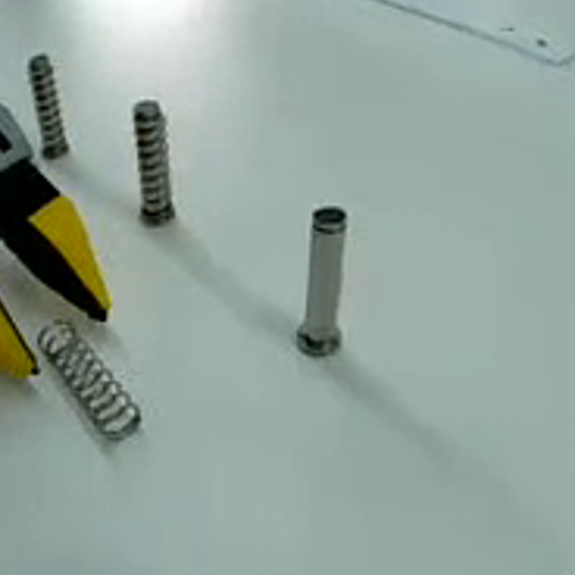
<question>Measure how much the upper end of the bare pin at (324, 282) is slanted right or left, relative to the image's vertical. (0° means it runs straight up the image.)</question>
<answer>right by 5 deg</answer>
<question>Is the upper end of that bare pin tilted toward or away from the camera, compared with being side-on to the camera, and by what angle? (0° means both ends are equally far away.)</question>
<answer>toward by 43 deg</answer>
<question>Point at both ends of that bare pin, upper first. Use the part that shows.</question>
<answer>(330, 207) and (317, 357)</answer>
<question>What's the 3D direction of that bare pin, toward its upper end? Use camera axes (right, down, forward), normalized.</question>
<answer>x=0.03, y=-0.73, z=-0.68</answer>
